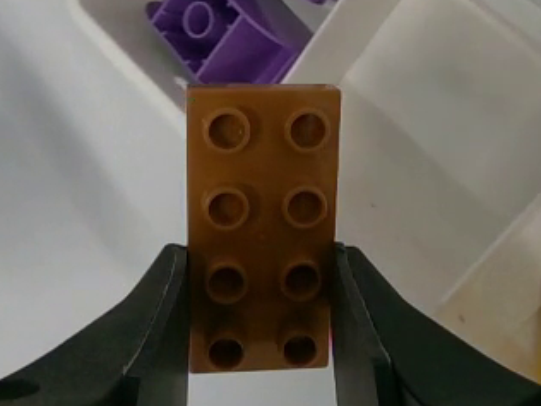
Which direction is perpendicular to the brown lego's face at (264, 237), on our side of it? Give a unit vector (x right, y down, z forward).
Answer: x=0.11, y=0.27, z=-0.96
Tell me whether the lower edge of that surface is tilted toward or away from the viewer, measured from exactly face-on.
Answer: away
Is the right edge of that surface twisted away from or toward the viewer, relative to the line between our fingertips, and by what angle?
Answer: 6° away
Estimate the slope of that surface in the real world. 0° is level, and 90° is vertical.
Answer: 39°
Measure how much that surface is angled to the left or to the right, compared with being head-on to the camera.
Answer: 6° right
